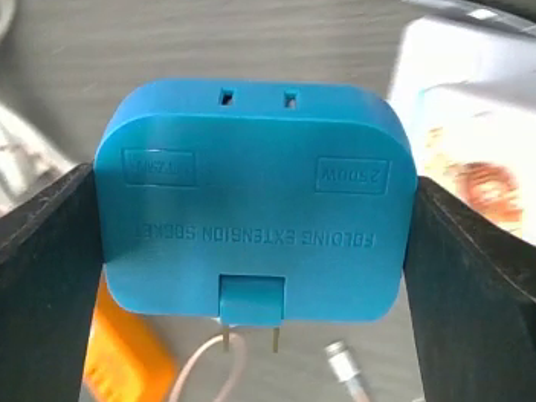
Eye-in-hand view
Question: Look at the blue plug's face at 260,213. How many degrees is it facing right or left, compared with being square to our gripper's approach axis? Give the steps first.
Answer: Normal (right, down, forward): (-0.04, 0.56, -0.83)
Fingers: (0.00, -0.85, 0.53)
Result: 3° left

